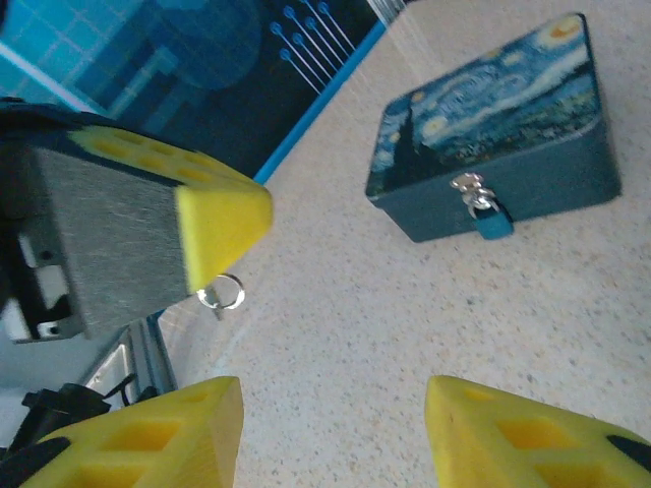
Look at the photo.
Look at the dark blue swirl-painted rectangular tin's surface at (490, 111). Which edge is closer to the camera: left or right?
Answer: The right edge
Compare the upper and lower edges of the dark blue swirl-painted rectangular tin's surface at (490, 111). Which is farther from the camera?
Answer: The upper edge
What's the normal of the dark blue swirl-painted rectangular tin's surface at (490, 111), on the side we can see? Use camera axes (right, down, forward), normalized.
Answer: (-0.63, -0.52, -0.58)
